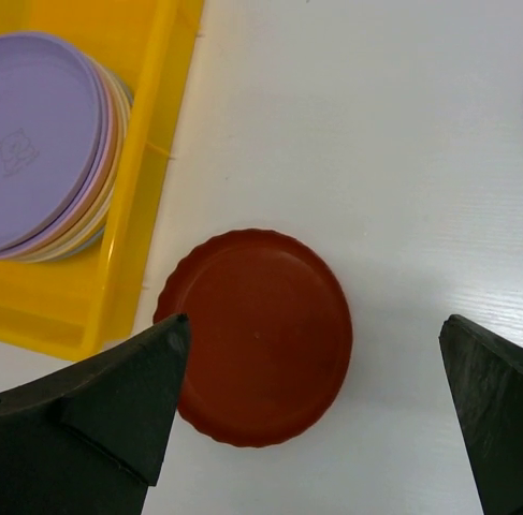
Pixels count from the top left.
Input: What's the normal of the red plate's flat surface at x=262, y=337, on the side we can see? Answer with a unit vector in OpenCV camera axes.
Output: x=-0.36, y=-0.13, z=-0.92
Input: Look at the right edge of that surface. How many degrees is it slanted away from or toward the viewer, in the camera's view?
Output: 21 degrees toward
